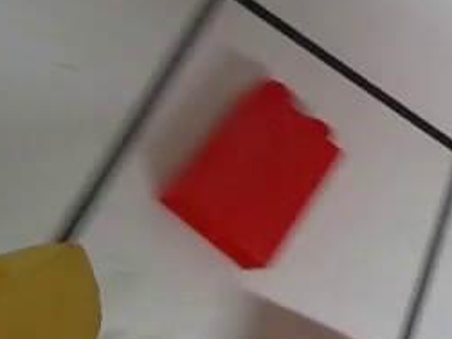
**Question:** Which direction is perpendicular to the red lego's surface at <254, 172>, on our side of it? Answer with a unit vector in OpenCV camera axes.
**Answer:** [0.37, -0.15, -0.92]

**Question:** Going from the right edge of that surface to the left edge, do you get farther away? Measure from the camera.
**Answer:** No

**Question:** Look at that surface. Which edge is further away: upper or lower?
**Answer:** The upper edge

